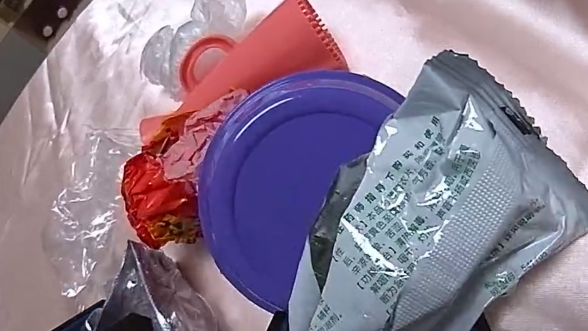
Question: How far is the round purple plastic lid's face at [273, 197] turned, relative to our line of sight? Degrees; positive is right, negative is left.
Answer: -4

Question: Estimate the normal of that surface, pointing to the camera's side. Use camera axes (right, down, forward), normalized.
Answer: [-0.03, -0.02, -1.00]

